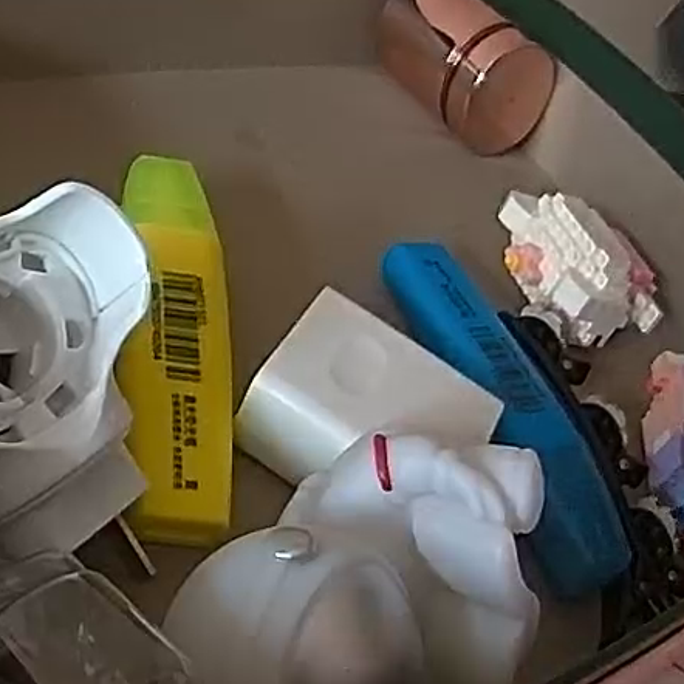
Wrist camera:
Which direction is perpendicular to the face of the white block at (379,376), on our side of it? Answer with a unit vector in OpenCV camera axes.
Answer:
(0.35, -0.68, -0.65)
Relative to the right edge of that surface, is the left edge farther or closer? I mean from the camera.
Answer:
closer
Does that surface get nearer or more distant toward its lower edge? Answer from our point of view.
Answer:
nearer
